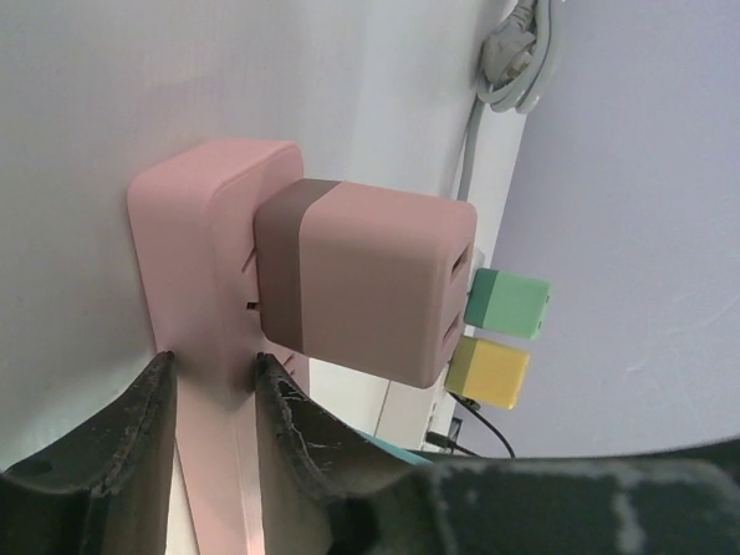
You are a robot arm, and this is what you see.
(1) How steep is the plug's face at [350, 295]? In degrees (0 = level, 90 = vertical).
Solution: 84°.
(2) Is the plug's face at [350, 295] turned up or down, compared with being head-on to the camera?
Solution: Down.
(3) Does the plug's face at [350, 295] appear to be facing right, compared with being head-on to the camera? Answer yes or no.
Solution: No.
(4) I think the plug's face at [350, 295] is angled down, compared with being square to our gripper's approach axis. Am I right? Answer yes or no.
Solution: No.
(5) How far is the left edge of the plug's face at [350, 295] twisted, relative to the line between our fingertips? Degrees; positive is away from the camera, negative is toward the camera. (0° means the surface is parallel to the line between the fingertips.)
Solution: 30
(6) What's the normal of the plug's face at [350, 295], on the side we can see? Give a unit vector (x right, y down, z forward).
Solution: [-0.28, 0.44, -0.85]
